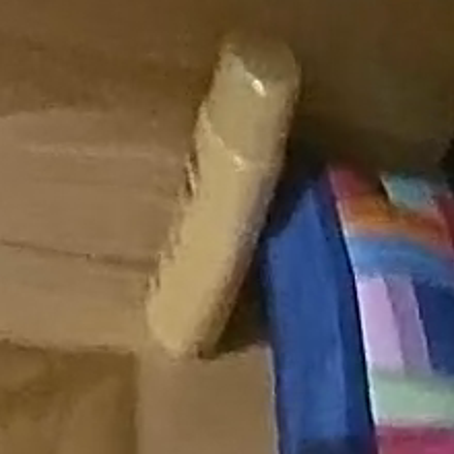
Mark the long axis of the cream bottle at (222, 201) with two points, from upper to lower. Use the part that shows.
(267, 40) and (168, 359)
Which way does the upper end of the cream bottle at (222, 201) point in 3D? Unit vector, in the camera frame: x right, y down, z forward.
(0.26, -0.80, -0.54)
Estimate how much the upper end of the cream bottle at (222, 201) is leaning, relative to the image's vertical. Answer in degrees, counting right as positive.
17
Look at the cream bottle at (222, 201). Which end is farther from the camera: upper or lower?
Lower.
